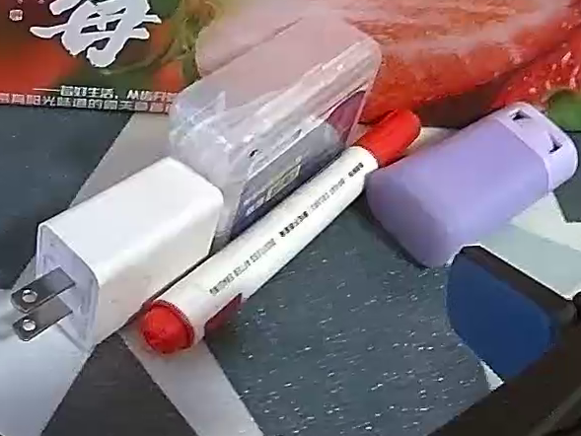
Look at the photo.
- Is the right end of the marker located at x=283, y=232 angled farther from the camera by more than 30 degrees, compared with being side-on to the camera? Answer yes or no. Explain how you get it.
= Ends: right x=414, y=114; left x=147, y=344
Axis, left to right (right, down, forward): x=0.56, y=-0.48, z=0.67
Result: yes
